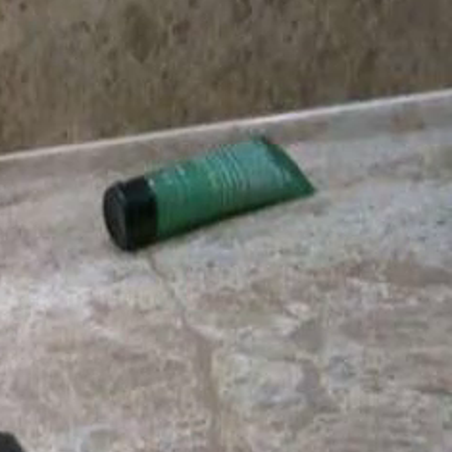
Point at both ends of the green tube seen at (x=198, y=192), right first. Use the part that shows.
(x=307, y=158) and (x=104, y=222)
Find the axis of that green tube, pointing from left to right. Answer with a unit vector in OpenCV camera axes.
x=0.81, y=-0.22, z=0.55
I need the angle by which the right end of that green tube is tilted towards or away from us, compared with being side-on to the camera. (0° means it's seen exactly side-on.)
away from us by 32 deg
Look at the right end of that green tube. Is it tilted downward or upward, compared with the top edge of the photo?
upward
